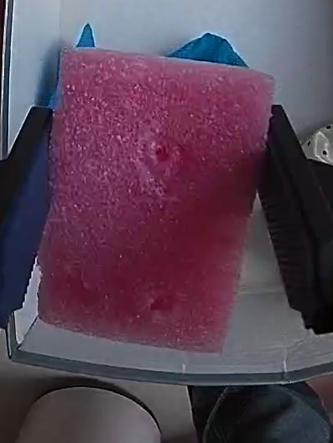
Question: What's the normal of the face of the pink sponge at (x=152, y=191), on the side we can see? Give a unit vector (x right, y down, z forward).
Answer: x=-0.03, y=0.31, z=-0.95

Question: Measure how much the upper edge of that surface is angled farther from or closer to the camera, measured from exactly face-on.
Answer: 15° closer

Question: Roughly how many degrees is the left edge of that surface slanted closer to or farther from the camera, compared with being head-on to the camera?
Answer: 3° farther

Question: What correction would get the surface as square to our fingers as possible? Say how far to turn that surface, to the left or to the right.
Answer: turn it 4° right

